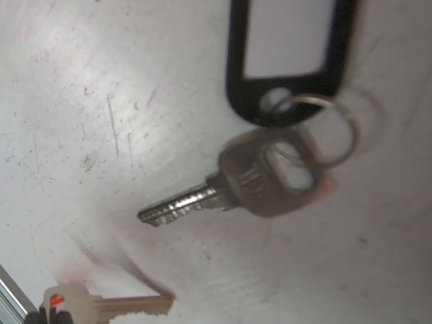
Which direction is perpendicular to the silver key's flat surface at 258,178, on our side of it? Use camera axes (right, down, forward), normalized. (-0.07, 0.41, -0.91)
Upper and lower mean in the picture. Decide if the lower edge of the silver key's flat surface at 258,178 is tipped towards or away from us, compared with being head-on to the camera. Away.
